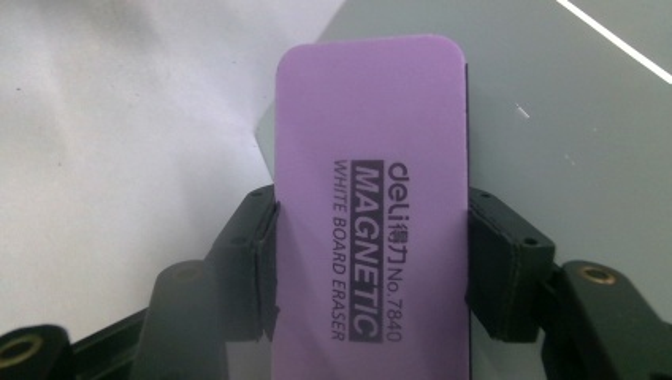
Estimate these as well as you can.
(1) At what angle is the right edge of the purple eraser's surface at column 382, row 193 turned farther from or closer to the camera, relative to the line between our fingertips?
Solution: closer by 9°
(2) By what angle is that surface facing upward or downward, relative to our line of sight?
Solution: up by 4°
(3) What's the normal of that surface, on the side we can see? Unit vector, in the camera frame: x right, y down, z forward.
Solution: x=-0.14, y=-0.07, z=-0.99
